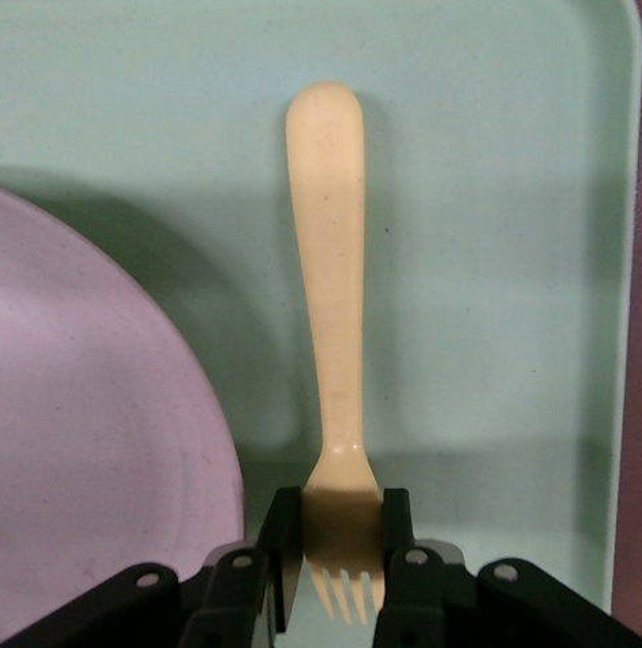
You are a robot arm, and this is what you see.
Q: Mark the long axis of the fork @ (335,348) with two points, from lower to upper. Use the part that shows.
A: (349,624) and (323,83)
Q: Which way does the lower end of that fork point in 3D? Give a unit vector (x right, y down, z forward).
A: (0.05, 0.99, 0.12)
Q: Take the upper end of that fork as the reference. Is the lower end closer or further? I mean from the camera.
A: further
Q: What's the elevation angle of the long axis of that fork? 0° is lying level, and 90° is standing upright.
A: 4°
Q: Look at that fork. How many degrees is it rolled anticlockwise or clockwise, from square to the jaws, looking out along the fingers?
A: anticlockwise by 1°
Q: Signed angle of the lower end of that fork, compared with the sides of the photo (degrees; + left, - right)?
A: -3
